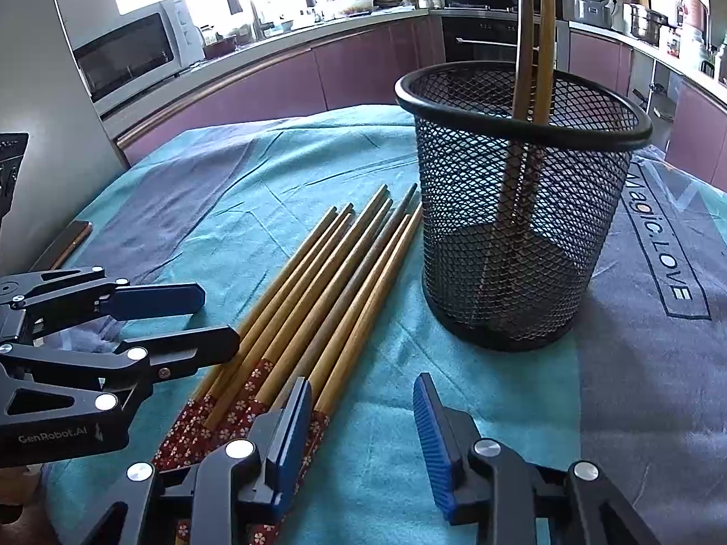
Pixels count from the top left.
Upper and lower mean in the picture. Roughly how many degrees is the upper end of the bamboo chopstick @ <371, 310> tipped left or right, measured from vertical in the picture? Right by 26 degrees
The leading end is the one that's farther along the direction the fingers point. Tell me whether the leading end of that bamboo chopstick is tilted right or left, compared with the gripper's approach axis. Right
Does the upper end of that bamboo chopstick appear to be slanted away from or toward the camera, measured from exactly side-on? Away
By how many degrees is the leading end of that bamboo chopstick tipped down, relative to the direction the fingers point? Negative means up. -40
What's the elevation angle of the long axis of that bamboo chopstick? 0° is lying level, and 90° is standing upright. 0 degrees
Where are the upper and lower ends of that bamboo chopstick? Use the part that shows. <421, 206> and <320, 412>
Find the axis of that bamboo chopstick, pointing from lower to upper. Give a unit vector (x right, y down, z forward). x=0.38, y=-0.70, z=0.60
